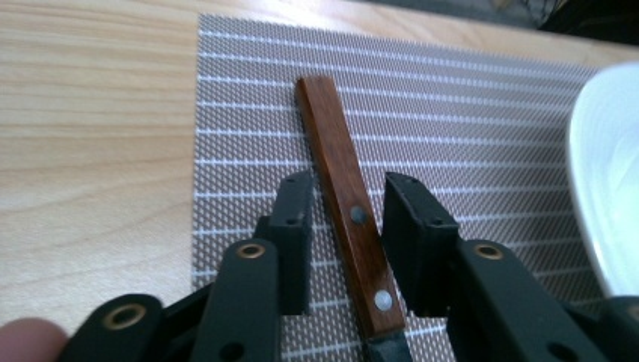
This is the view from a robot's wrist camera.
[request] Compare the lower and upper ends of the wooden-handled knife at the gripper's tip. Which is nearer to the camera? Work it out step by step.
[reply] Ends: upper (313, 74); lower (384, 336)
Axis, lower to upper (right, down, forward): [-0.21, -0.89, 0.40]
Result: lower
